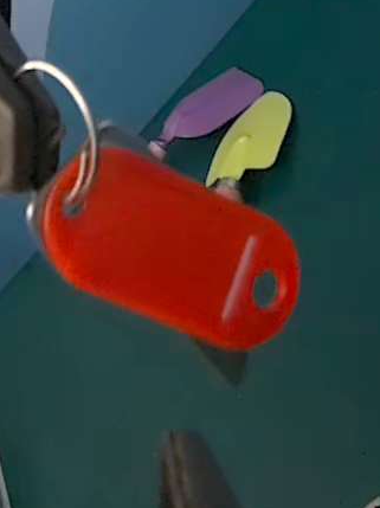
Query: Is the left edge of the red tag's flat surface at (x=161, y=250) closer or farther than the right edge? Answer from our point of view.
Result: Closer.
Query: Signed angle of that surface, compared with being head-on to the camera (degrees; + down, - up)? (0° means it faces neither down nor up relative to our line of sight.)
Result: 20
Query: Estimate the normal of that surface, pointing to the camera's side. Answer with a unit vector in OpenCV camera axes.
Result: x=0.36, y=0.32, z=-0.88
